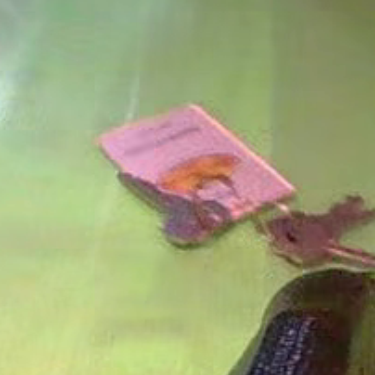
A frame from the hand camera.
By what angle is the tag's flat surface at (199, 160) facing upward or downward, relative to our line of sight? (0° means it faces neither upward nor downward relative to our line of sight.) up by 50°
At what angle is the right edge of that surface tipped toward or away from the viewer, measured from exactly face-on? toward by 6°
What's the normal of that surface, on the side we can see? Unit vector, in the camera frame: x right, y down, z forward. x=-0.08, y=-0.74, z=-0.66
